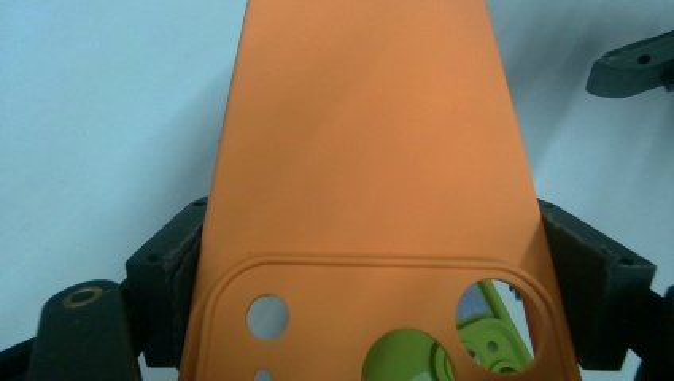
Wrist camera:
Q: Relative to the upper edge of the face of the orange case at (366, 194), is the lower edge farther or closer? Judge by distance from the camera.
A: closer
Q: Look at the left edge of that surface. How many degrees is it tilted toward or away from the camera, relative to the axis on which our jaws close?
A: 2 deg toward
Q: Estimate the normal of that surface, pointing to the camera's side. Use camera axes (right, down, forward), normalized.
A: (0.03, -0.38, -0.92)
